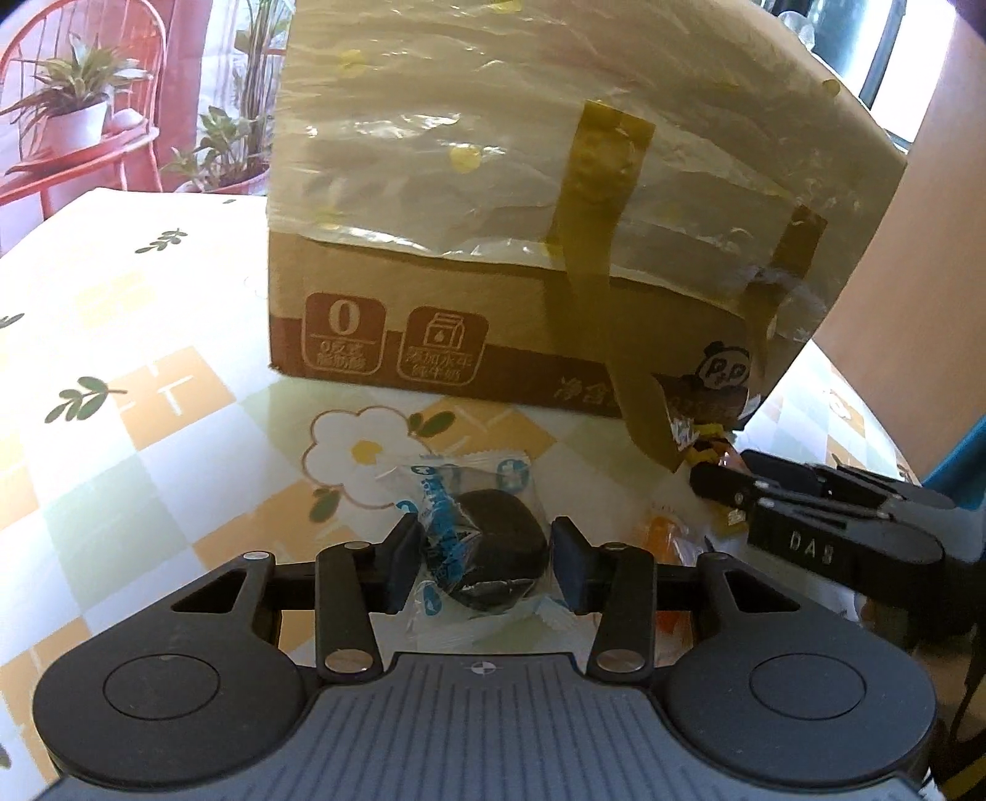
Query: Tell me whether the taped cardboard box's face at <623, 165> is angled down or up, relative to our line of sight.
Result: Down.
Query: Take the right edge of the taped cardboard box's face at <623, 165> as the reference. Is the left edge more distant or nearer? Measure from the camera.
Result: Nearer.
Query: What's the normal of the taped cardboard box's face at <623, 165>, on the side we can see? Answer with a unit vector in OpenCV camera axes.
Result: (0.11, 0.70, -0.70)
